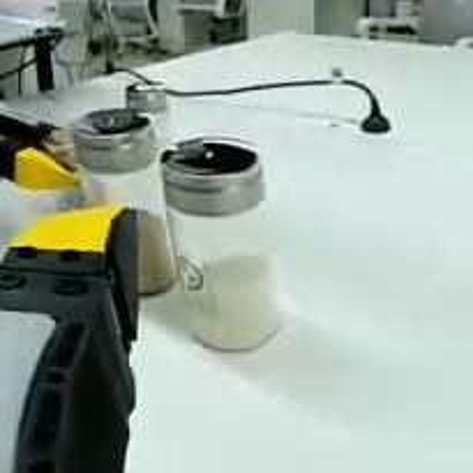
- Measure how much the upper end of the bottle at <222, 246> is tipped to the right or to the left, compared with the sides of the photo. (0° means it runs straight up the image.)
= To the left by 10°.
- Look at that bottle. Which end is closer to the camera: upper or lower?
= The upper end.
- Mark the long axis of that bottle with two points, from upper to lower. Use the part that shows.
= <206, 140> and <243, 350>
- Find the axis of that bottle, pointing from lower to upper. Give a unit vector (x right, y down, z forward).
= [-0.10, -0.84, -0.53]
